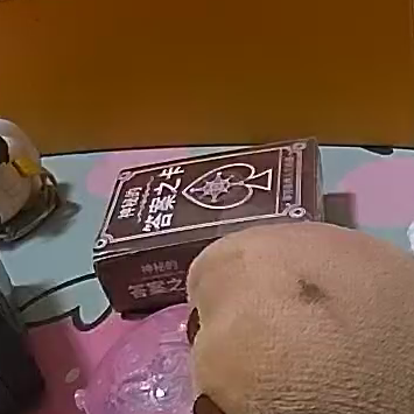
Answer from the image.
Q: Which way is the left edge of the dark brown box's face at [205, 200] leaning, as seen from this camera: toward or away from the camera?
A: Away.
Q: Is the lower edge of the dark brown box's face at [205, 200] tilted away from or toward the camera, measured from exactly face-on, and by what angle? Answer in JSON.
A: {"direction": "toward", "degrees": 55}
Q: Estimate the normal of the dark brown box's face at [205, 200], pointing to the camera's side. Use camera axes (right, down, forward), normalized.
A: [-0.25, -0.79, -0.56]
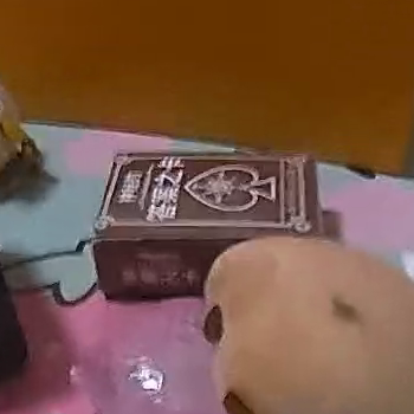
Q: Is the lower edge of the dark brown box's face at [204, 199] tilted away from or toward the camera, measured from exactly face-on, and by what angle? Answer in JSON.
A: {"direction": "toward", "degrees": 55}
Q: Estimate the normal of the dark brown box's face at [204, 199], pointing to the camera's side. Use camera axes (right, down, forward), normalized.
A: [-0.04, -0.81, -0.59]
